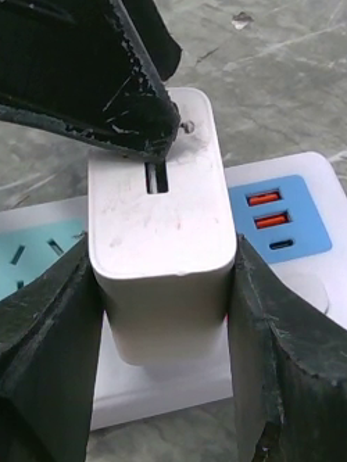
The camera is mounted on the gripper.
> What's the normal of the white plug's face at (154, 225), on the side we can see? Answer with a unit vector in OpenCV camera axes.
[-0.03, -0.55, -0.84]
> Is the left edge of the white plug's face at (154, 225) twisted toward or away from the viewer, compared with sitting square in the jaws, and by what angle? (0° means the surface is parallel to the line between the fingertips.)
0°
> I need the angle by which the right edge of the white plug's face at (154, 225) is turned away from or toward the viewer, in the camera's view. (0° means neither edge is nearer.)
4° toward the viewer
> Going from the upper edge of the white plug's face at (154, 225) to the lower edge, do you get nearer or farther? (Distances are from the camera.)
nearer
